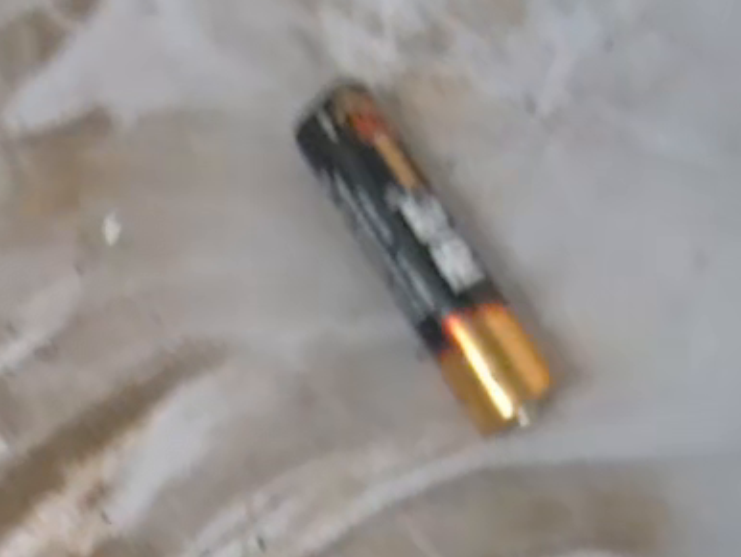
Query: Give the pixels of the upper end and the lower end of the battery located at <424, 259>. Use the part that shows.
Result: <320, 94> and <526, 422>
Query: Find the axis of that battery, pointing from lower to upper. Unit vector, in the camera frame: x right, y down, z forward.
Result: (-0.53, -0.79, 0.30)
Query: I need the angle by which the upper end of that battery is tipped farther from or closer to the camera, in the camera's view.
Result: 17° farther
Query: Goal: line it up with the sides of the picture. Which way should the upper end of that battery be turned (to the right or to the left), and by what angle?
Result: turn it 32° right
